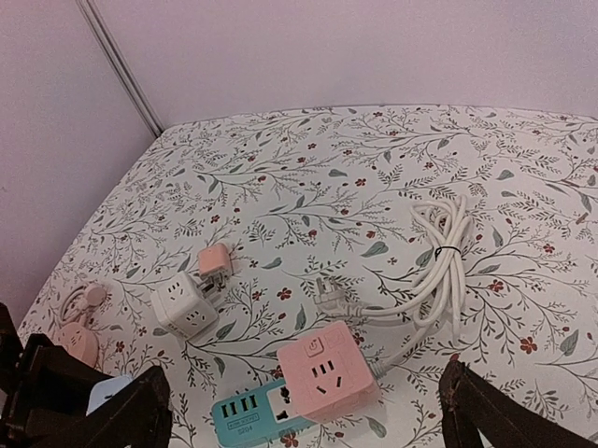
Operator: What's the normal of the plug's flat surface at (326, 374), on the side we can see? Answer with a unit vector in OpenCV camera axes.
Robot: [-0.31, -0.64, -0.70]
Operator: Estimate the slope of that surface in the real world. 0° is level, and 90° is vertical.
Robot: 2°
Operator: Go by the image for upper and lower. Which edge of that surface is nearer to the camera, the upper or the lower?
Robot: the lower edge
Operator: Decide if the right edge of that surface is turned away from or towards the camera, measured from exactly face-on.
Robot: towards the camera
